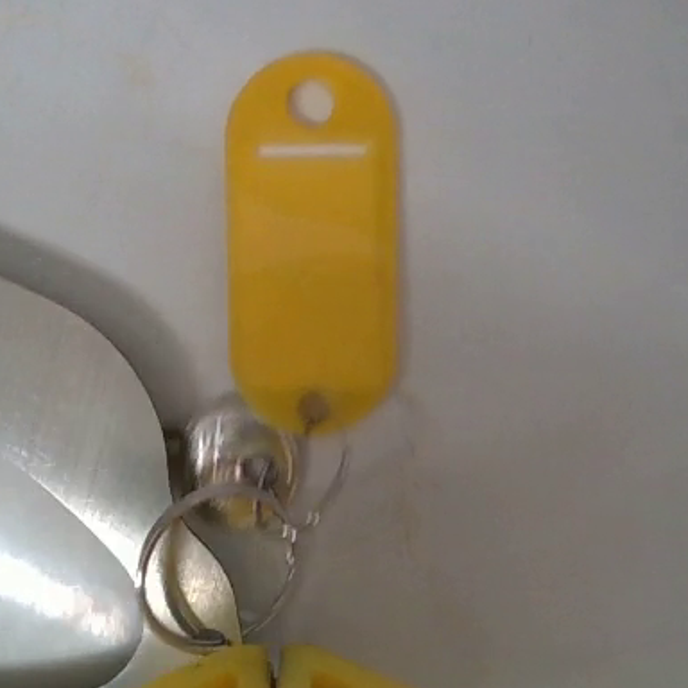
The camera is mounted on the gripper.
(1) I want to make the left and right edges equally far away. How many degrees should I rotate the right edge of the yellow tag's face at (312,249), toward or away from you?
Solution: turn it 1° toward me
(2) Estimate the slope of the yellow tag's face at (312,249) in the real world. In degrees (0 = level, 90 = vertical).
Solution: 2°
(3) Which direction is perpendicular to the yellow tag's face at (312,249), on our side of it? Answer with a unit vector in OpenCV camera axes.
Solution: [0.06, 0.00, -1.00]
